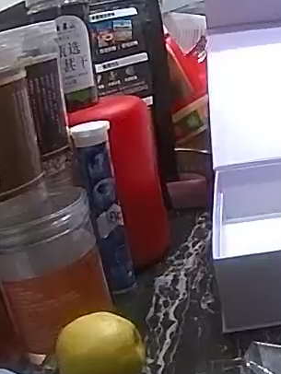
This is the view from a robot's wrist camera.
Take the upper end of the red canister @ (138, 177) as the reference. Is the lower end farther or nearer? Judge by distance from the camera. farther
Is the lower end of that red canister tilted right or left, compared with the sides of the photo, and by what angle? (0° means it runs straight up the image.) 8 degrees right
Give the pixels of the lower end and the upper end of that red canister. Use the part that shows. (152, 264) and (127, 90)
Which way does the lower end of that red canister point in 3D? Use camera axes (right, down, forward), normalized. [0.16, 0.96, 0.21]
